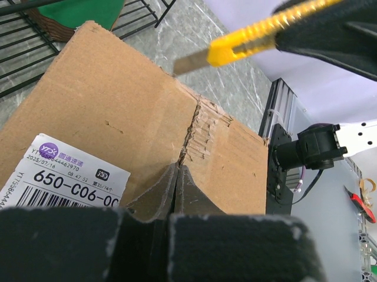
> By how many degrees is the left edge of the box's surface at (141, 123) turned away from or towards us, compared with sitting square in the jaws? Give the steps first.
Normal (right, down, forward): x=0.58, y=-0.28, z=-0.77
Line between the fingertips: x=1.00, y=0.01, z=0.00
Result: 35° towards us
